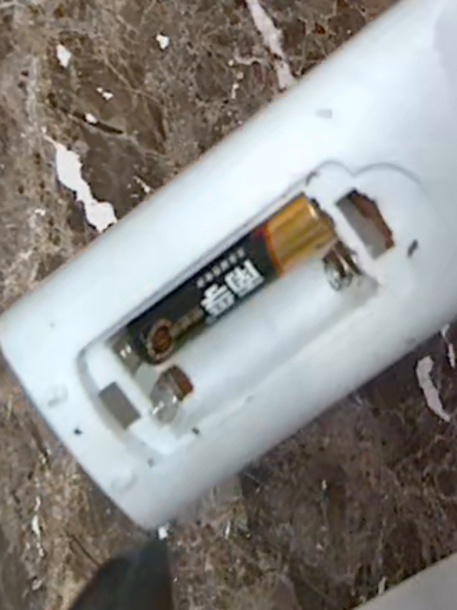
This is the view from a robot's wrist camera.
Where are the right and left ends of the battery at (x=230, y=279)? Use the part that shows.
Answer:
(x=323, y=211) and (x=131, y=351)
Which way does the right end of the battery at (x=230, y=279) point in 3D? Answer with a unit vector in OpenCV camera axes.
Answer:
(0.75, -0.49, -0.44)
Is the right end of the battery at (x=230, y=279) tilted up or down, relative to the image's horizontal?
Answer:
Up
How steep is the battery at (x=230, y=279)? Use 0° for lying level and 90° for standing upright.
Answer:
40 deg
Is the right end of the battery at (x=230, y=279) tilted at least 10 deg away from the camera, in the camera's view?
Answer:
Nope
